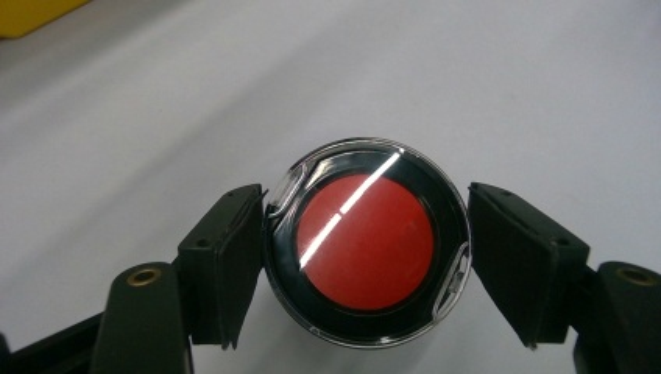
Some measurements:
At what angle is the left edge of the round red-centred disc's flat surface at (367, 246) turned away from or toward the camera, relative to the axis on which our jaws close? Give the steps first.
Normal (right, down, forward): [0.02, -0.33, -0.94]
Line between the fingertips: [1.00, 0.00, 0.00]
Result: Toward by 1°
